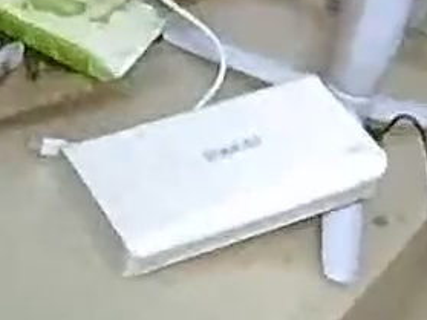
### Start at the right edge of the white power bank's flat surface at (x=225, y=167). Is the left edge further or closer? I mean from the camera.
closer

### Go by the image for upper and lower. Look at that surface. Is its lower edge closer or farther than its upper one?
closer

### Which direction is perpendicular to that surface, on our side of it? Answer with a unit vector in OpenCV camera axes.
x=0.18, y=-0.71, z=-0.68

